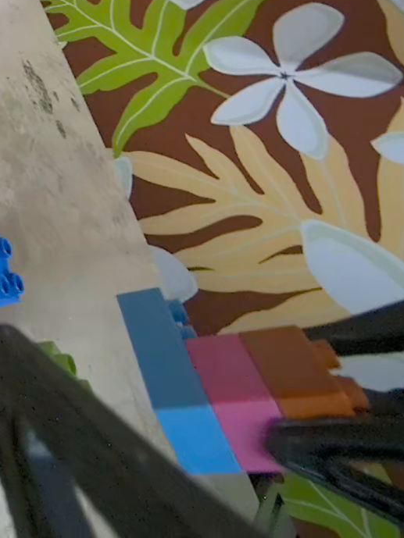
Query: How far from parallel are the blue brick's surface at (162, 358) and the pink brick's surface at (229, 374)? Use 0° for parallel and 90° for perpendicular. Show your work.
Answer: Normal (right, down, forward): [-0.25, -0.74, -0.63]
Other normal: [-0.24, -0.74, -0.62]
Result: 1 degree
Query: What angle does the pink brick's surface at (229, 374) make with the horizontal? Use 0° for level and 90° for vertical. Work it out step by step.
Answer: Normal (right, down, forward): [-0.24, -0.74, -0.62]
Up: [0.94, -0.29, -0.17]
Result: 84 degrees
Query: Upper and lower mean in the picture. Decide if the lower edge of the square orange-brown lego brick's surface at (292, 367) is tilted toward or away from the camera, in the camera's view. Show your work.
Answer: Normal (right, down, forward): [-0.21, -0.74, -0.63]
Result: toward the camera
